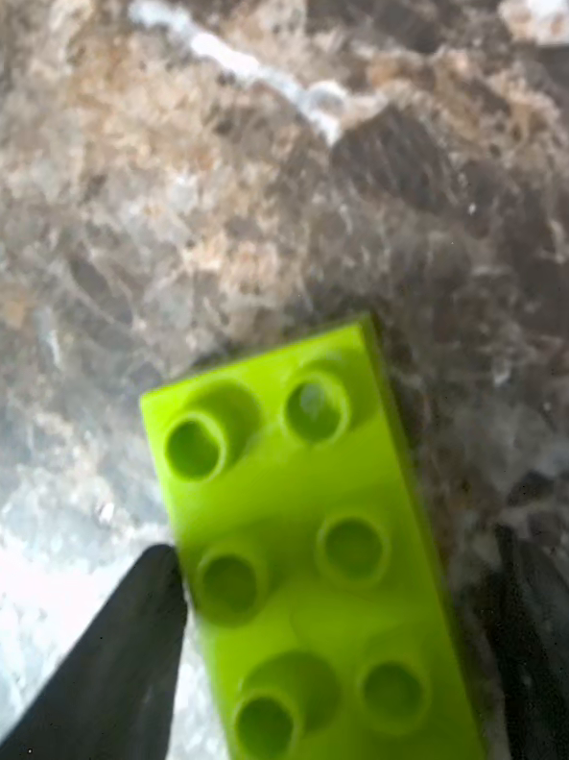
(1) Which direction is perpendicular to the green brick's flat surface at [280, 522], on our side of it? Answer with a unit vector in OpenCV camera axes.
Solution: (-0.20, 0.17, -0.97)
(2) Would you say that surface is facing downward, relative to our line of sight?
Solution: Yes.
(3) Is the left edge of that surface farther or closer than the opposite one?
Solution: Farther.
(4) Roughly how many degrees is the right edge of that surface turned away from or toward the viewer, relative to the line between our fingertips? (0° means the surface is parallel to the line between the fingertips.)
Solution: Toward by 7 degrees.
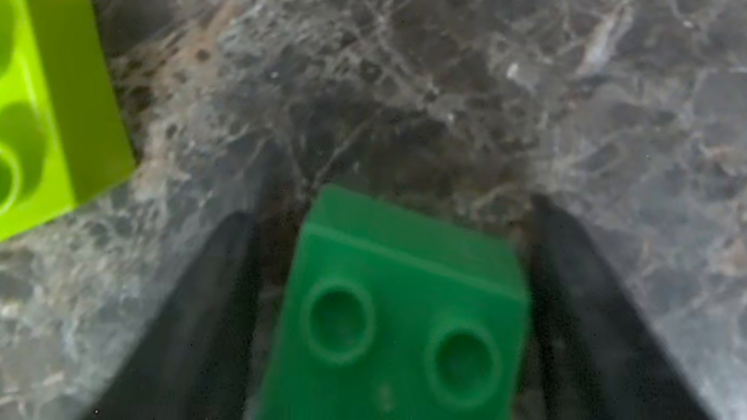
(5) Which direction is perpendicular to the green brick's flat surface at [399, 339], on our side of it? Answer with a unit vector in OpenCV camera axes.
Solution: (-0.08, 0.28, -0.96)
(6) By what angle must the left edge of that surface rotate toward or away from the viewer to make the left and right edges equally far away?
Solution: Turn it toward the viewer by 3 degrees.
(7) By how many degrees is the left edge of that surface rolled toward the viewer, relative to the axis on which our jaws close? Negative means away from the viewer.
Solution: -3
